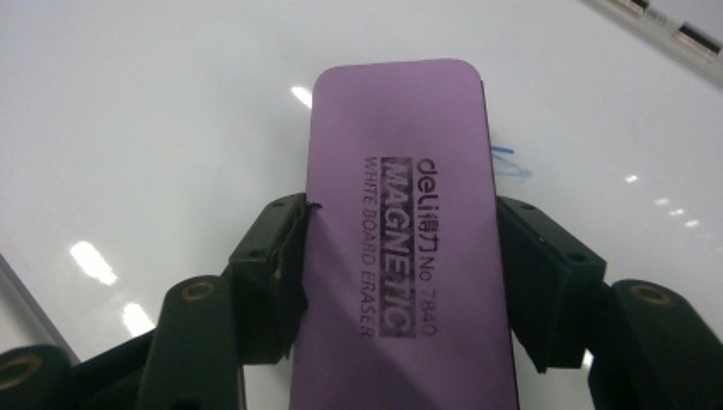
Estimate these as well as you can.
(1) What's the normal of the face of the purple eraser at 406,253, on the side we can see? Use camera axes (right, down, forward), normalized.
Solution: x=-0.11, y=-0.30, z=-0.95
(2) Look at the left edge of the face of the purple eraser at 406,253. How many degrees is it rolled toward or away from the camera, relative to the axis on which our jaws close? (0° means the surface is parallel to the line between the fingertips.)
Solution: away from the camera by 7°
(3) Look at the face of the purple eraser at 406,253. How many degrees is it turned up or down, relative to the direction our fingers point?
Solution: up by 36°
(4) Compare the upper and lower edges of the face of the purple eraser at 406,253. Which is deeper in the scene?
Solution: the upper edge
